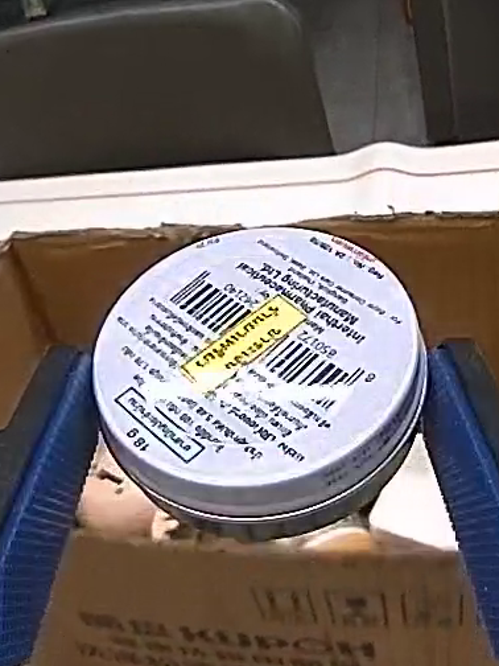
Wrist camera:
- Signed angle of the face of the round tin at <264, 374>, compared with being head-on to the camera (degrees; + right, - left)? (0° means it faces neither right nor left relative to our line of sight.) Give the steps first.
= Normal (right, down, forward): [-0.12, -0.53, -0.84]
Result: -7
